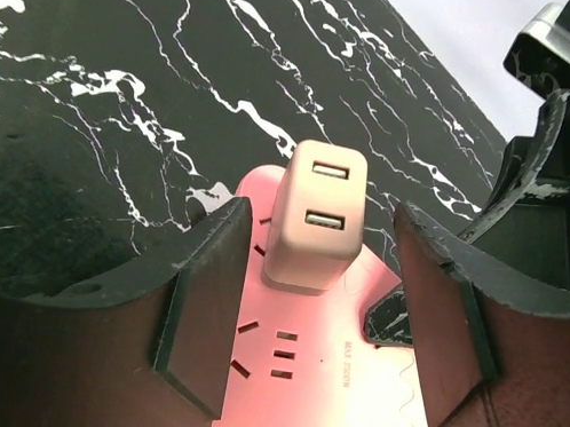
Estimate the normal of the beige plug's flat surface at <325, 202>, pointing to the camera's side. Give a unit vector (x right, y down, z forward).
x=0.14, y=-0.32, z=-0.94
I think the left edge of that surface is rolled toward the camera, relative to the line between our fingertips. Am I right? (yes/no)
Yes.
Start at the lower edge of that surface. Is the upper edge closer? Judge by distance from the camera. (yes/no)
No.
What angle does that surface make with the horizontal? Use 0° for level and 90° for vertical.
24 degrees.
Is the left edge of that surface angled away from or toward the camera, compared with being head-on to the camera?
Toward the camera.
